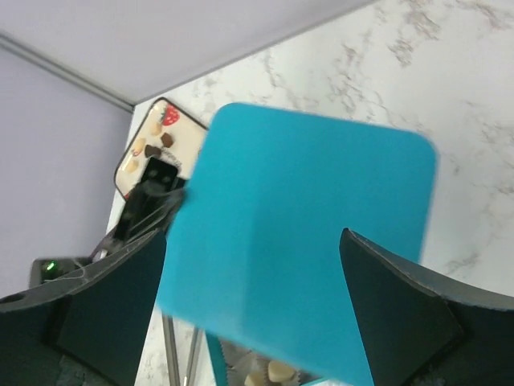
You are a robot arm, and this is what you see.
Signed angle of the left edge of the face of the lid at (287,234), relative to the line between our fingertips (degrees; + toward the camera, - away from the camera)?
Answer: -15
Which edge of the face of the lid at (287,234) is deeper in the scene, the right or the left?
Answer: Left.
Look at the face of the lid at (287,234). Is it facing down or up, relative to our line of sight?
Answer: Up.
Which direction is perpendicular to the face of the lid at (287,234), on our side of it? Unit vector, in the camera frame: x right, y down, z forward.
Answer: (-0.25, -0.30, -0.92)
